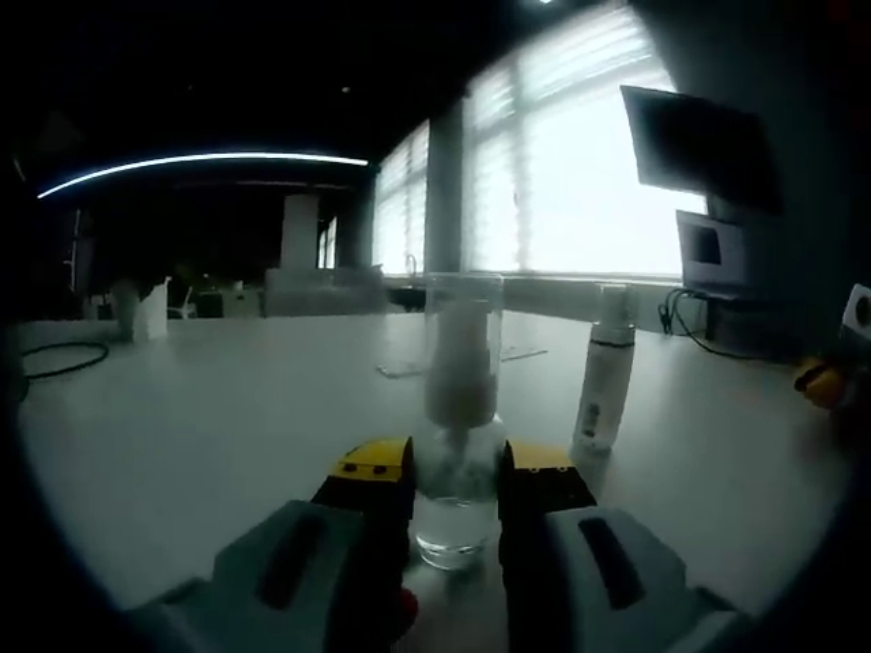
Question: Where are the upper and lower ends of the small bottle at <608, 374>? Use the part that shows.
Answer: <617, 284> and <588, 463>

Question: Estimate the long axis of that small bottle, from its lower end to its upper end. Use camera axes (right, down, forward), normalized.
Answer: (0.02, -0.99, -0.15)

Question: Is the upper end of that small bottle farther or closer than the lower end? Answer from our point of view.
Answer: closer

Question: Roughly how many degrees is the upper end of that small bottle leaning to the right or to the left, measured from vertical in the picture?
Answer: 9° to the right

